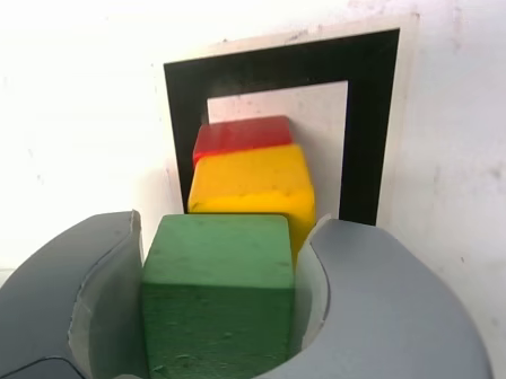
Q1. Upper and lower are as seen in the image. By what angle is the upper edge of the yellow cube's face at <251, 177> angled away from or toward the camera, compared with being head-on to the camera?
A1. away by 65 degrees

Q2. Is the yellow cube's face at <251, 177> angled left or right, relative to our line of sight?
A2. left

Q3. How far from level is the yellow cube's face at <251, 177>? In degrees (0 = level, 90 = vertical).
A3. 89 degrees

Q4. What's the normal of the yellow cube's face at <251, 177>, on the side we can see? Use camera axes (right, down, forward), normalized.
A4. x=-0.07, y=-0.90, z=-0.44

